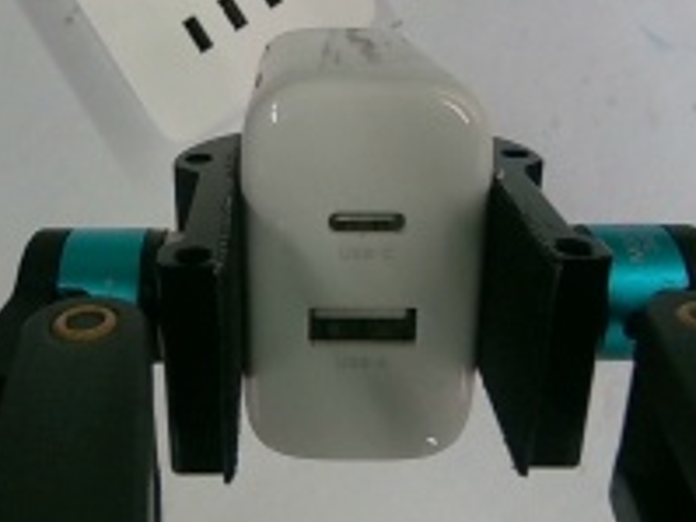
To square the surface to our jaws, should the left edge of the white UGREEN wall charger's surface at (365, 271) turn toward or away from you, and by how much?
turn it toward me by 1 degree

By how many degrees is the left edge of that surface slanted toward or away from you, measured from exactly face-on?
toward by 6 degrees

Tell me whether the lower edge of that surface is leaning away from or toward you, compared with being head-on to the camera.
away

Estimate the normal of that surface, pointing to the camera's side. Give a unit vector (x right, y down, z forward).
x=0.08, y=0.39, z=-0.92

